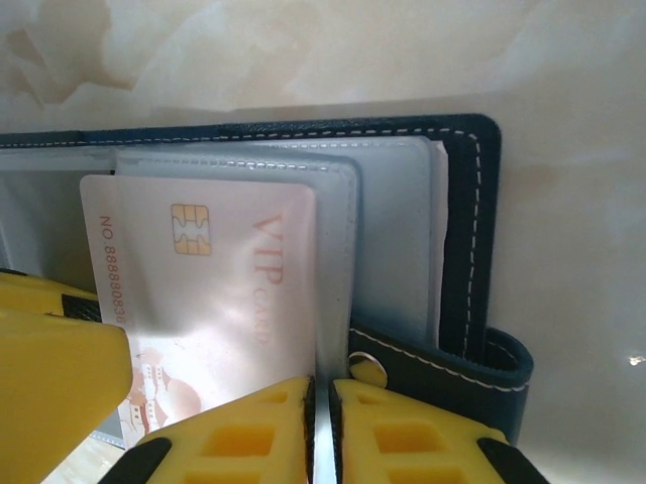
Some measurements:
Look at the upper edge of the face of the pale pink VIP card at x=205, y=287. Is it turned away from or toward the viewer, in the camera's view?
Toward the viewer.
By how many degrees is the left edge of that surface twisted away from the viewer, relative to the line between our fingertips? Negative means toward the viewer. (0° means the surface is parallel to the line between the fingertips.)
19
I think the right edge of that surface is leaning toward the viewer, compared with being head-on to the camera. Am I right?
Yep.
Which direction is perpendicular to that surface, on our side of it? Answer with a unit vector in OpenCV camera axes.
(-0.32, 0.27, -0.91)
